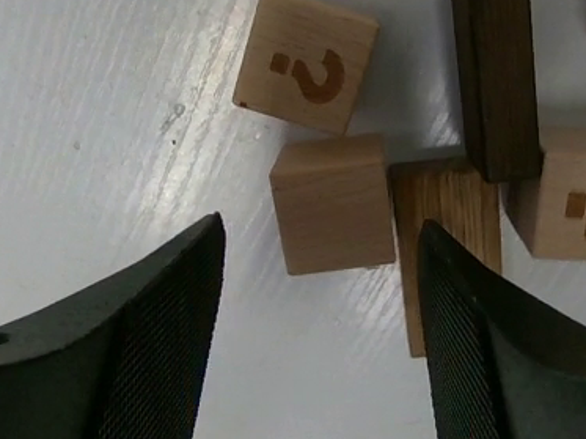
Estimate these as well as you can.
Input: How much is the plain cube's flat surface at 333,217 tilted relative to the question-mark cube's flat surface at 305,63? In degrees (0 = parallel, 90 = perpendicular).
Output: 1 degree
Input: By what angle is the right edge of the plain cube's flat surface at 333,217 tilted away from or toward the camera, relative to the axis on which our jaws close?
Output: toward by 1 degree
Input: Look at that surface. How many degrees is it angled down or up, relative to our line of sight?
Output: down by 22 degrees
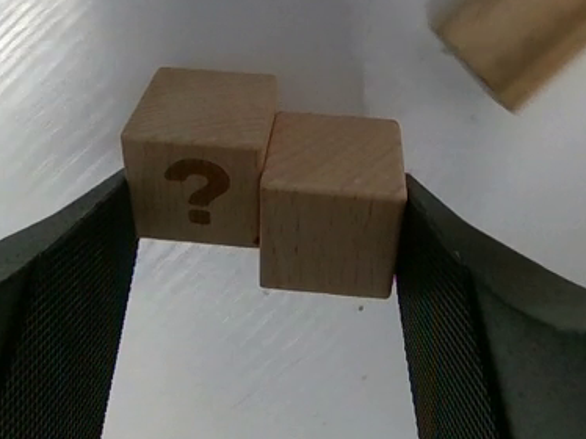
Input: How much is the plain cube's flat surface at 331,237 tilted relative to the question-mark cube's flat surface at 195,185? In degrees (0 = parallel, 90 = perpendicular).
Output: 2 degrees
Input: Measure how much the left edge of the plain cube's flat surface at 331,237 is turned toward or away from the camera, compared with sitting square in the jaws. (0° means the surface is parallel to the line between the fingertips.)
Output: away by 3 degrees
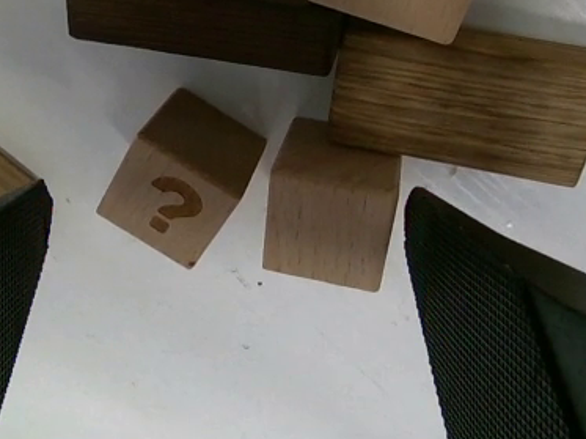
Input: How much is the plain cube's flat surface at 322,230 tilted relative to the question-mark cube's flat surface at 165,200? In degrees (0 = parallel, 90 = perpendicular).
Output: 1 degree
